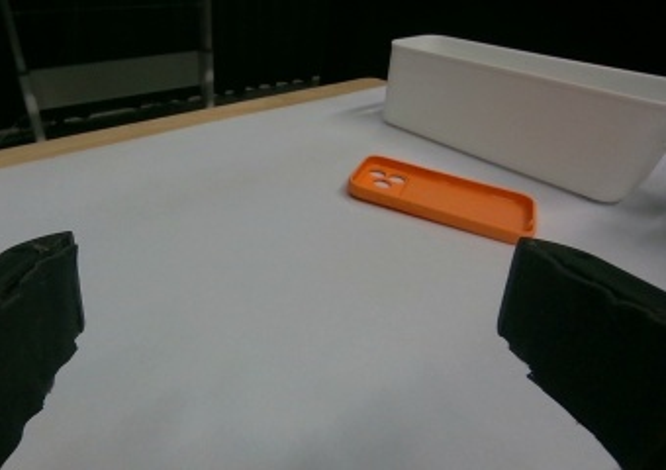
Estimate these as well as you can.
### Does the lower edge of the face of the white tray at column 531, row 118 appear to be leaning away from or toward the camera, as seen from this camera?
away

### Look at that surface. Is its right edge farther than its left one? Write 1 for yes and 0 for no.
0

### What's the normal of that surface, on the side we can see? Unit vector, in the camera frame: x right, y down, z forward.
[-0.68, 0.38, -0.63]

